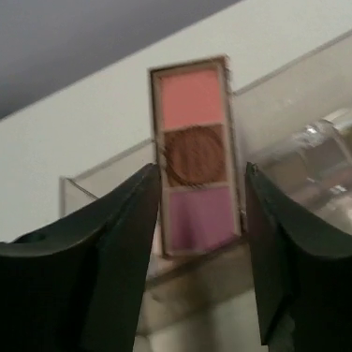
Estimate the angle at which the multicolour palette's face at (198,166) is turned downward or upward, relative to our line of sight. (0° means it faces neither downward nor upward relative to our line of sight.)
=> up by 6 deg
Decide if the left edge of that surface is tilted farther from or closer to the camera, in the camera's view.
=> farther
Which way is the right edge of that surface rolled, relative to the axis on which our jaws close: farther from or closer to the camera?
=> closer
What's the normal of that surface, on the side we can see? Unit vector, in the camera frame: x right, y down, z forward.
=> [-0.36, -0.08, -0.93]
